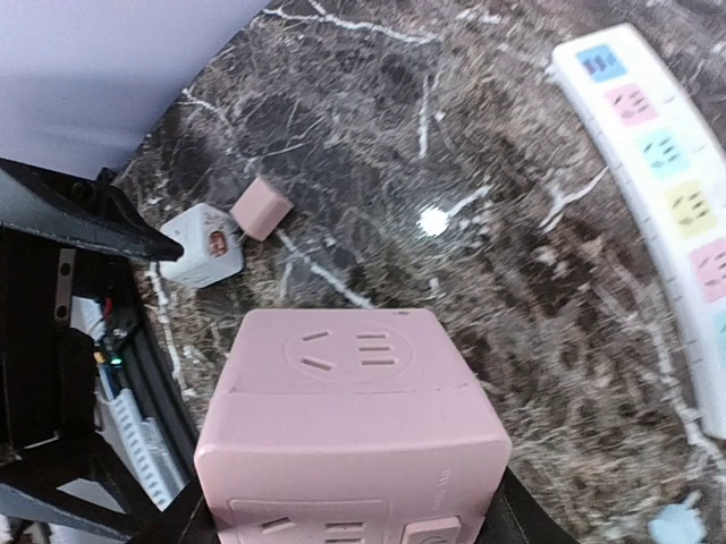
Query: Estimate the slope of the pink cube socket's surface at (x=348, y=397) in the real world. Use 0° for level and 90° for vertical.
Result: 62 degrees.
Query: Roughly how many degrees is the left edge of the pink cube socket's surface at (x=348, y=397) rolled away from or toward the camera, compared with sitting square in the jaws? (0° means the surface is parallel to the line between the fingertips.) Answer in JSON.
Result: {"direction": "toward", "degrees": 3}
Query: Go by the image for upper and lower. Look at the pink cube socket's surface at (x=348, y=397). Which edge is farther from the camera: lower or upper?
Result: Upper.
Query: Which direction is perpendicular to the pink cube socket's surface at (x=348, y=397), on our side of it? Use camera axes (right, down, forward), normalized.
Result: (0.05, -0.94, -0.33)
